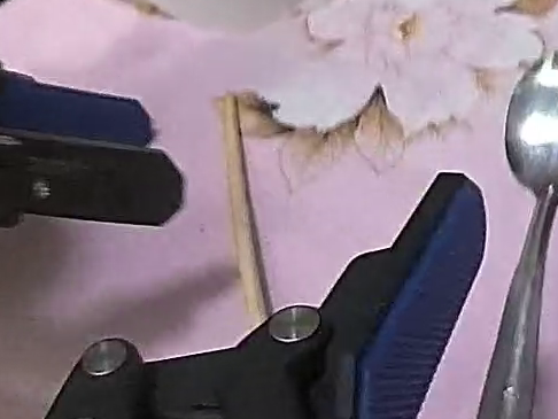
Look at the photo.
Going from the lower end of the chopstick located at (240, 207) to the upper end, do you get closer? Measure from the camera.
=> Nope.
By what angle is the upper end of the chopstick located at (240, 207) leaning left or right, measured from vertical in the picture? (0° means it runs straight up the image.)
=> 9° left.
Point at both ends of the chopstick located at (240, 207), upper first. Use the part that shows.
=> (227, 93) and (261, 320)
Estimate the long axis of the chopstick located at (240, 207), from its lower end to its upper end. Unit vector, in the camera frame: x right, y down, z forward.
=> x=-0.13, y=-0.73, z=0.67
